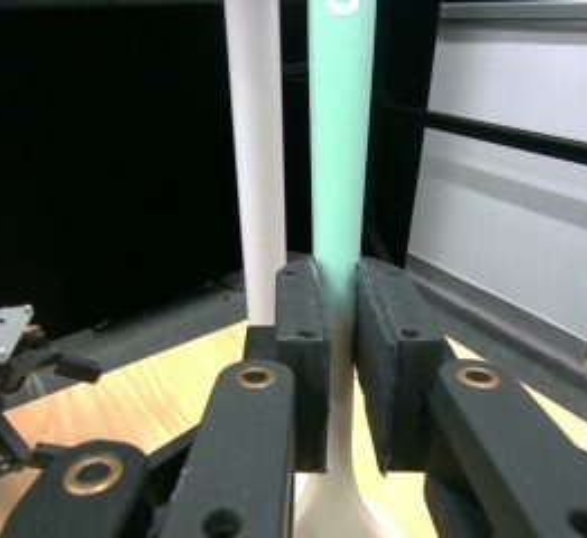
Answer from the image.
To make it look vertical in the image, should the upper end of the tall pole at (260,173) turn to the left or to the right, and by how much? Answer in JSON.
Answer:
{"turn": "right", "degrees": 2}
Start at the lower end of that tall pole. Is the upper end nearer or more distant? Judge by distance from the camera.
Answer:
Nearer
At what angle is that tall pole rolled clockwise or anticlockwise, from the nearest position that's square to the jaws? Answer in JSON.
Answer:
{"direction": "anticlockwise", "degrees": 1}
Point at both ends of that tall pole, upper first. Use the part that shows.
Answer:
(254,0) and (266,326)
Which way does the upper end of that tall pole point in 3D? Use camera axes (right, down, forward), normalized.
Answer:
x=-0.01, y=-0.87, z=-0.48
